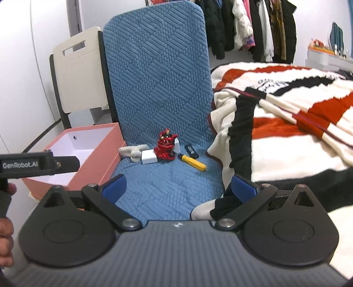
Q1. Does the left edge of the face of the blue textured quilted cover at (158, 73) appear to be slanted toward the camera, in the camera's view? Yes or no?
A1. No

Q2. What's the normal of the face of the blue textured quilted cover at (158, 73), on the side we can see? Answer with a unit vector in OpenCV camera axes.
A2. [-0.11, 0.46, -0.88]

